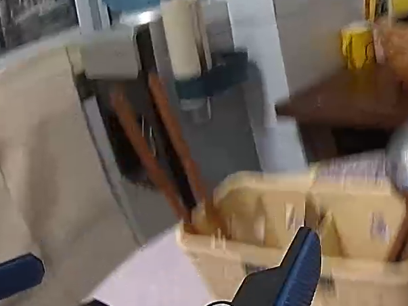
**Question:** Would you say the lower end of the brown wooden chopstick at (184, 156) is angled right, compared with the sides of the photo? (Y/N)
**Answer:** Y

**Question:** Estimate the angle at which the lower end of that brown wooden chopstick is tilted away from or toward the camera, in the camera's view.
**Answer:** 3 degrees away.

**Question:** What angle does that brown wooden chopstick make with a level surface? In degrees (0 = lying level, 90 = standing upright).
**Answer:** 72 degrees.

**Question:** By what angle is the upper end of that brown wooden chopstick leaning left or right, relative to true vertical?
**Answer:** 6 degrees left.

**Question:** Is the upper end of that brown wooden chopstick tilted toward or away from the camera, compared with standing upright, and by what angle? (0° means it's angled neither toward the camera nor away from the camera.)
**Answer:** 17 degrees away.

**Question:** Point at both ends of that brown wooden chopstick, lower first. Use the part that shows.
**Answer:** (224, 237) and (151, 72)

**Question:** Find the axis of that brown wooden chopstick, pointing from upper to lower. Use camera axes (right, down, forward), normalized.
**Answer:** [0.42, 0.91, 0.07]

